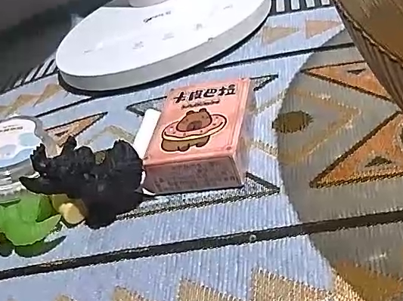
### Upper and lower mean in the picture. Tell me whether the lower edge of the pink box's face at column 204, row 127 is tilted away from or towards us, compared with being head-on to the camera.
Towards us

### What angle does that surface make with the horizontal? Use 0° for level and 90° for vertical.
1 degree

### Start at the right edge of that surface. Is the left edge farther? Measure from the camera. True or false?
True

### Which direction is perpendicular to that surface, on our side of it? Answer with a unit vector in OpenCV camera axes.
(-0.28, -0.74, -0.61)

